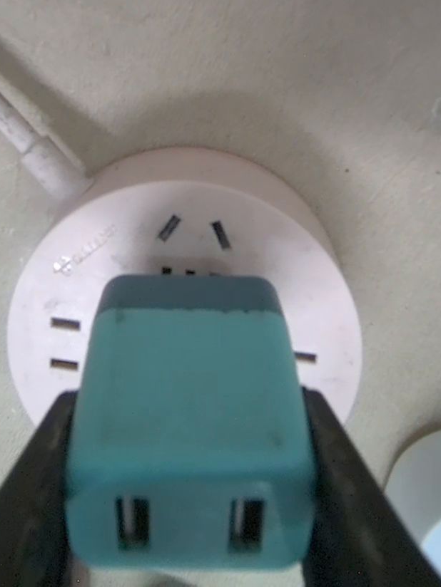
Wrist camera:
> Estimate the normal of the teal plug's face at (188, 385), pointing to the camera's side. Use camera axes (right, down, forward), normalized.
(0.05, -0.77, -0.64)
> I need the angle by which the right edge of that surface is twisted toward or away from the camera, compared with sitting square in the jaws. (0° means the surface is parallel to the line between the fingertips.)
away by 1°
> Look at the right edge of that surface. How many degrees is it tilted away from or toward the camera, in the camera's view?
away by 1°
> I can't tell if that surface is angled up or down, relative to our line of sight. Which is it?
up
